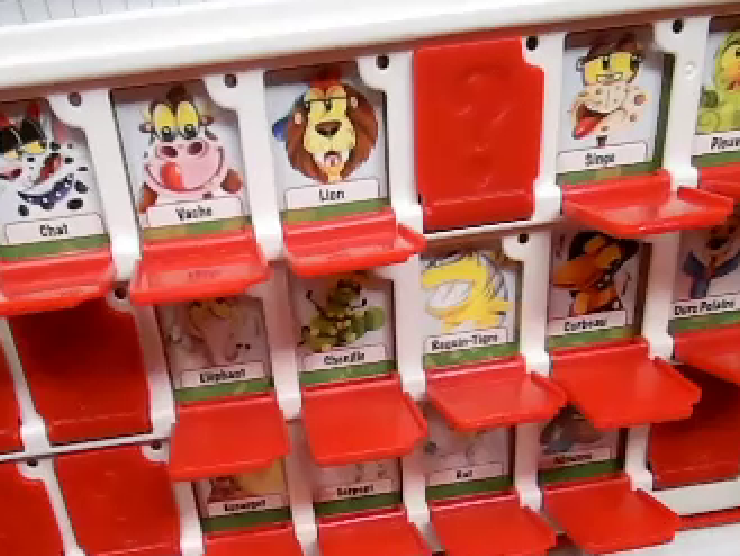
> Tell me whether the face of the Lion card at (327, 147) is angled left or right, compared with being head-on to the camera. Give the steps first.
Normal (right, down, forward): (0.19, 0.27, -0.94)
Result: Right
